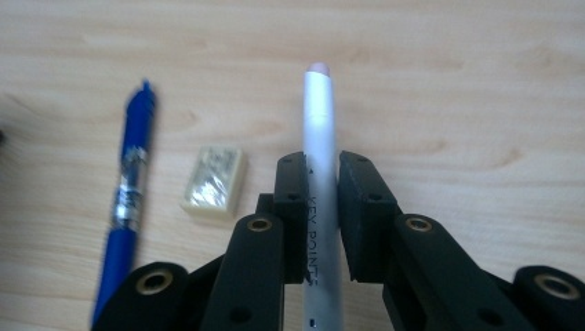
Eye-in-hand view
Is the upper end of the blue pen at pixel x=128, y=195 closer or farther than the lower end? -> Farther.
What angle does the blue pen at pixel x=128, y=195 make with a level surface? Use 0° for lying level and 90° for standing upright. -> 0 deg.
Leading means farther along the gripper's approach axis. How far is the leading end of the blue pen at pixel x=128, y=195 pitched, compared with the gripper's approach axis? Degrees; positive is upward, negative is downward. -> 41
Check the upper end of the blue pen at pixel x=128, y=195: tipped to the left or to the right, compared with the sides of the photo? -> To the right.
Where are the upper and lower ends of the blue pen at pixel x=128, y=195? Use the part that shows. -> x=145, y=81 and x=109, y=321
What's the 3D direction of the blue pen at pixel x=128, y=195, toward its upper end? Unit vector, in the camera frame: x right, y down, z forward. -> (-0.14, -0.85, 0.51)
